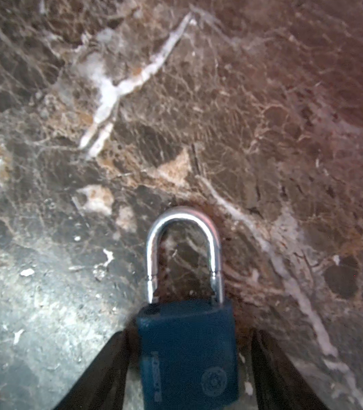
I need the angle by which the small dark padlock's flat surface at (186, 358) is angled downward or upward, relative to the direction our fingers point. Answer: Up by 25 deg
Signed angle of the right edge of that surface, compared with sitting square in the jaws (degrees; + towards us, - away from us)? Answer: -3
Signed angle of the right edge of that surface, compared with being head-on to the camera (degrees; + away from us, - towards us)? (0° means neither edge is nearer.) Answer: 3
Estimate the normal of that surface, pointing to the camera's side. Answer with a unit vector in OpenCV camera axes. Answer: (0.03, -0.01, -1.00)
